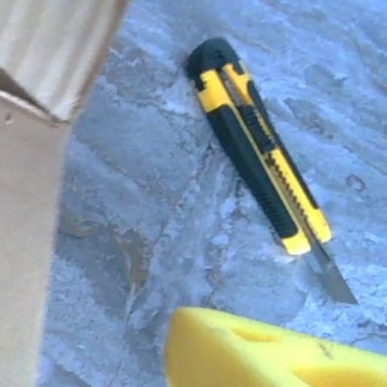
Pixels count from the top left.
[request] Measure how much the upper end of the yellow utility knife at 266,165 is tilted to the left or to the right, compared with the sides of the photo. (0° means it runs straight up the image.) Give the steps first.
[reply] Ends: upper 199,44; lower 343,304
Result: 29 deg to the left.
